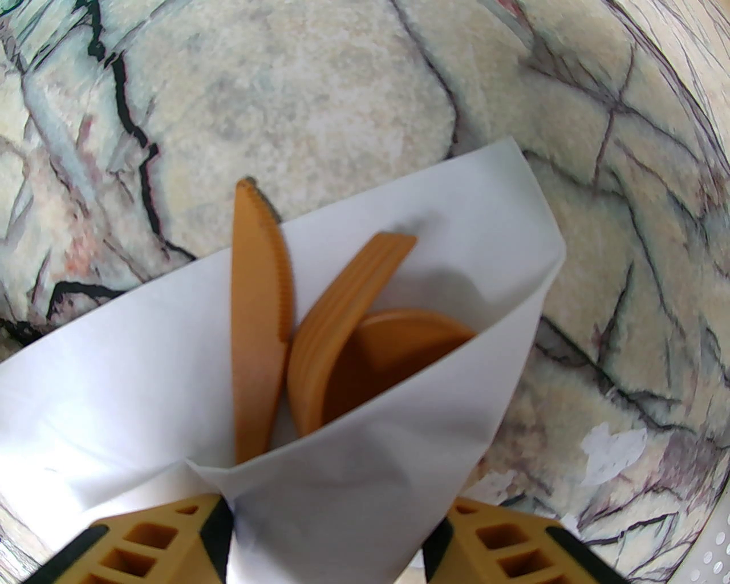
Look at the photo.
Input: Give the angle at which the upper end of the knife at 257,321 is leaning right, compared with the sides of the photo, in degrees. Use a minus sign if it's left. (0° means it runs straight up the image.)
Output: 1
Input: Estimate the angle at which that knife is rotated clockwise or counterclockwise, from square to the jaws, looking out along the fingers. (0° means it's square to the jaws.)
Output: 3 degrees clockwise
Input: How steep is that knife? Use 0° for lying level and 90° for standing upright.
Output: 3 degrees
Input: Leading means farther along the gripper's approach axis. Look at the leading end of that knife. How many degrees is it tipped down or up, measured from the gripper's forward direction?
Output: 64 degrees up
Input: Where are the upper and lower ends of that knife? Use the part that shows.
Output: 263,178 and 259,463
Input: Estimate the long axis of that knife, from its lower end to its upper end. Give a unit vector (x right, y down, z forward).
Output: (0.03, -1.00, -0.02)
